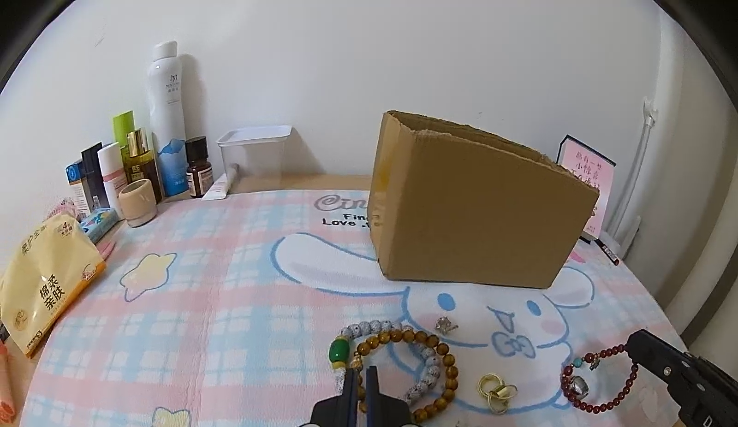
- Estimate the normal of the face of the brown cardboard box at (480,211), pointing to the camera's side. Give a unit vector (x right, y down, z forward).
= (0.10, 0.47, -0.88)
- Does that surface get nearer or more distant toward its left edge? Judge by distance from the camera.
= Nearer.
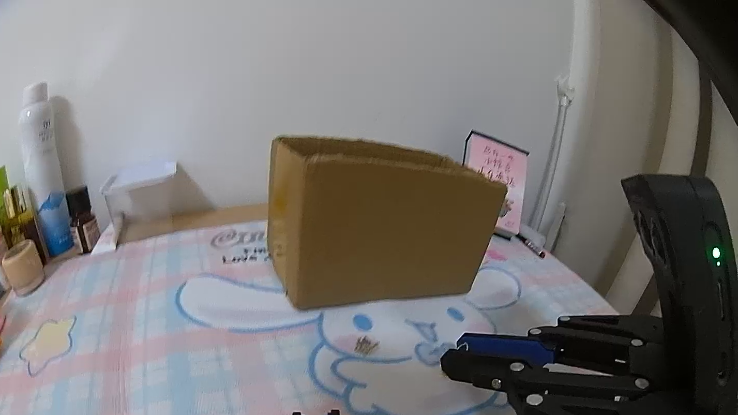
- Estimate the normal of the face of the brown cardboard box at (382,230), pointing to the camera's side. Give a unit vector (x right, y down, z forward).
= (0.41, 0.37, -0.83)
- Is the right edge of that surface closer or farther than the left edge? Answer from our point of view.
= Farther.
